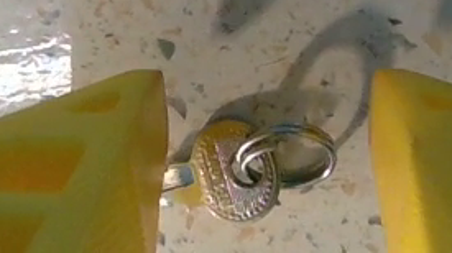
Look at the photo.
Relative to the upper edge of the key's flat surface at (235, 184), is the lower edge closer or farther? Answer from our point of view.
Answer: farther
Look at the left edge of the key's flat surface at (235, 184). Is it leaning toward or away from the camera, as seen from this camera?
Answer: away
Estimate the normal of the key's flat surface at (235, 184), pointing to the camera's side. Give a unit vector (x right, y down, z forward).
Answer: (-0.15, 0.61, -0.78)
